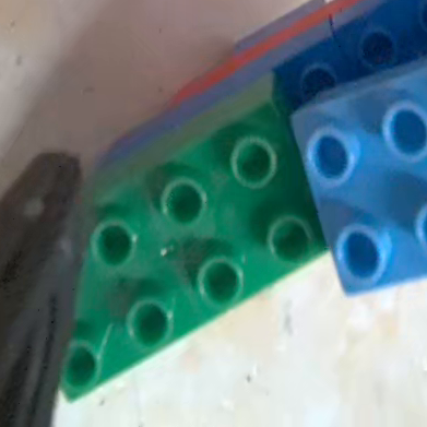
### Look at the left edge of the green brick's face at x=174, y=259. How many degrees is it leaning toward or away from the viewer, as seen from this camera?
Away from the viewer by 4 degrees

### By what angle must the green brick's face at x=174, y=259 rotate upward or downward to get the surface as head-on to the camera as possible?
Turn it upward by 22 degrees

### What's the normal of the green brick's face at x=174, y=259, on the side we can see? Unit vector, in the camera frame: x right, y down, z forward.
x=-0.03, y=0.34, z=-0.94

